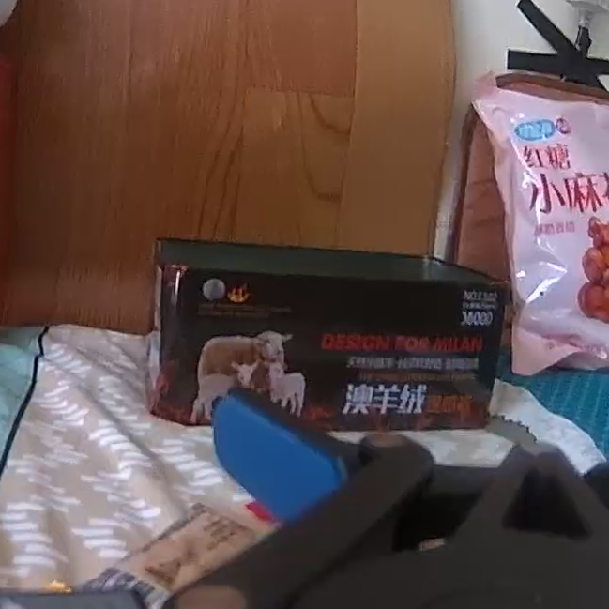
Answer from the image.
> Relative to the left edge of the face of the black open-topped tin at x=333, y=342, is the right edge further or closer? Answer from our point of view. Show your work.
Normal (right, down, forward): x=0.27, y=0.19, z=-0.94
Result: Further.
